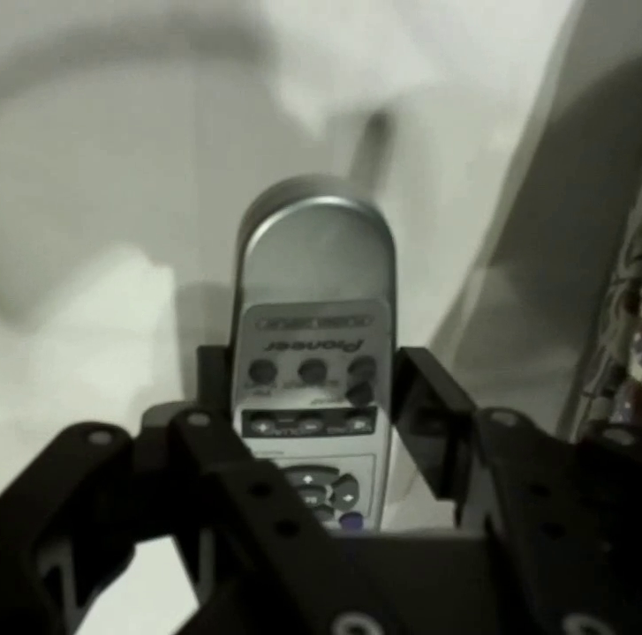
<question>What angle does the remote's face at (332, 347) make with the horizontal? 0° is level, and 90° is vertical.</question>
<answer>6°</answer>
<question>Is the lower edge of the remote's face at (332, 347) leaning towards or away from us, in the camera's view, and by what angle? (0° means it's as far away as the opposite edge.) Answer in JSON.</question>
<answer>{"direction": "away", "degrees": 26}</answer>
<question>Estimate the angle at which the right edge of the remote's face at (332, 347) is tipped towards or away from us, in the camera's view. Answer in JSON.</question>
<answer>{"direction": "away", "degrees": 12}</answer>
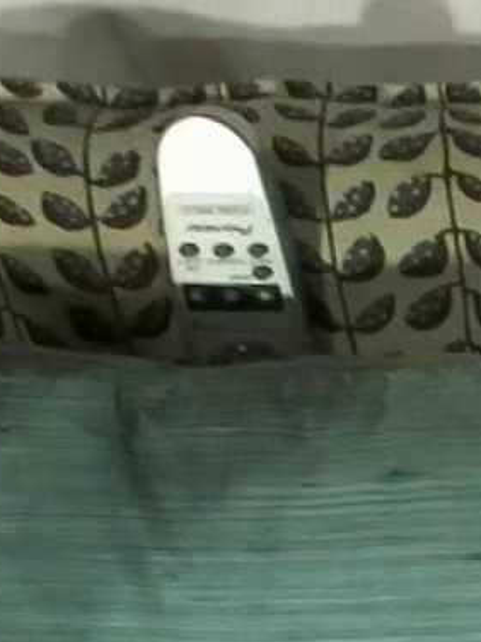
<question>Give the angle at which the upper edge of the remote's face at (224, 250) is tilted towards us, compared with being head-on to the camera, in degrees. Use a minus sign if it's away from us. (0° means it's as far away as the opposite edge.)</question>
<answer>18</answer>
